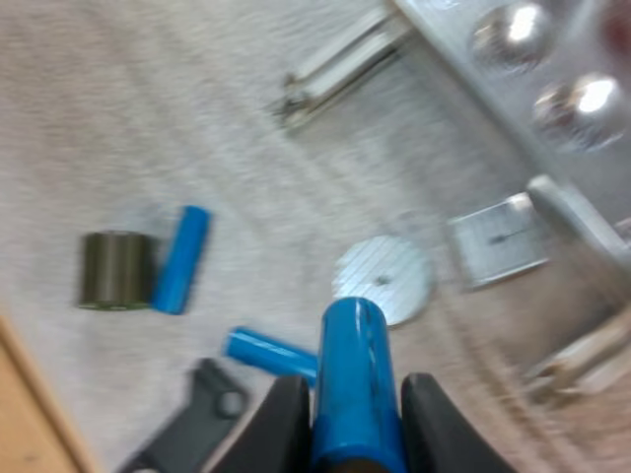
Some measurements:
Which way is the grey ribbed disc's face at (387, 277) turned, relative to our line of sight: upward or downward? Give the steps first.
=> Normal (right, down, forward): (-0.14, -0.24, -0.96)
Result: Upward
